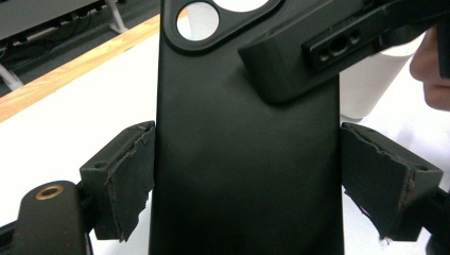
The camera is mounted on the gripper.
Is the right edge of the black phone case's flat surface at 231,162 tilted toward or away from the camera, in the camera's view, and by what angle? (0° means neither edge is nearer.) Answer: toward by 4 degrees
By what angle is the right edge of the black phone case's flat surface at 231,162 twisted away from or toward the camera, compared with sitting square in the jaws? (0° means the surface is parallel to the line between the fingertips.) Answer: toward by 5 degrees
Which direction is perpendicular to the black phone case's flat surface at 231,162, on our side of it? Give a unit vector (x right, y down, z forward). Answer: x=-0.09, y=-0.15, z=-0.98
